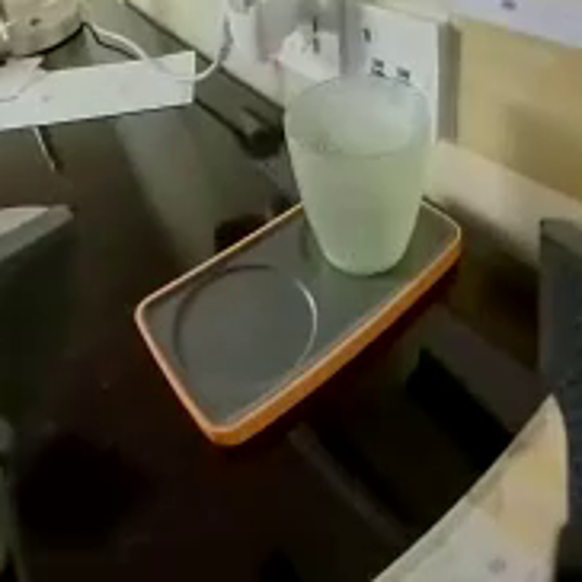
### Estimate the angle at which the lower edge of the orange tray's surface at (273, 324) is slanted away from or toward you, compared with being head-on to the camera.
31 degrees toward

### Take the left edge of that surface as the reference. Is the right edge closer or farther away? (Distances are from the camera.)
Closer

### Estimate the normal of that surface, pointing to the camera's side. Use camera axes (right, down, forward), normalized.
x=-0.11, y=-0.57, z=-0.82

